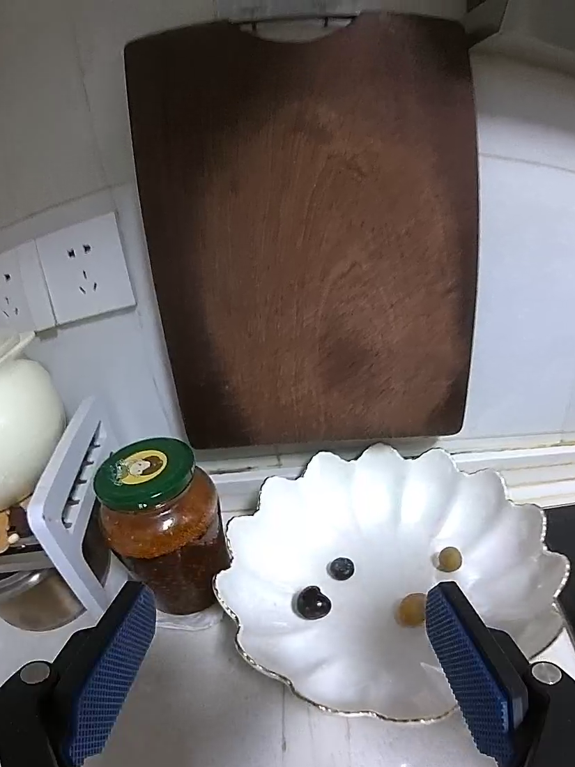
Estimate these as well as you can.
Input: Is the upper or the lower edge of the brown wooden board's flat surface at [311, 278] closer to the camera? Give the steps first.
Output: Normal (right, down, forward): [-0.01, 0.43, -0.90]
Result: the upper edge
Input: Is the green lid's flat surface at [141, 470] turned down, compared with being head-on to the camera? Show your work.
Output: Normal (right, down, forward): [-0.09, -0.89, -0.44]
Result: no
